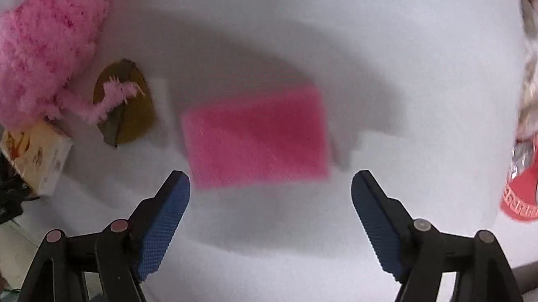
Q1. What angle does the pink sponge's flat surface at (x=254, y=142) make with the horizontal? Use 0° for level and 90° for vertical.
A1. 0 deg

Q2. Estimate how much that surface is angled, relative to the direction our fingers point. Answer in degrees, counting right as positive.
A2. -6

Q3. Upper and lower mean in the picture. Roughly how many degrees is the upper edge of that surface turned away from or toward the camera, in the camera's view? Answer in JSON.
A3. {"direction": "toward", "degrees": 13}

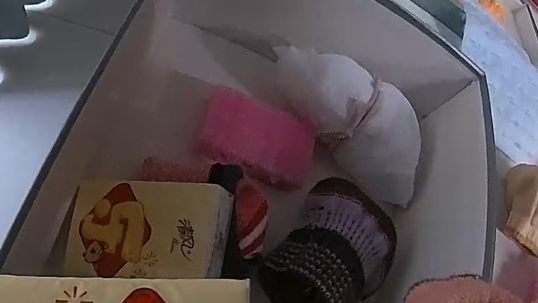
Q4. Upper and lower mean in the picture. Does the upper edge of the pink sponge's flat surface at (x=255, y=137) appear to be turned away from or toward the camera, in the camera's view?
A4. away

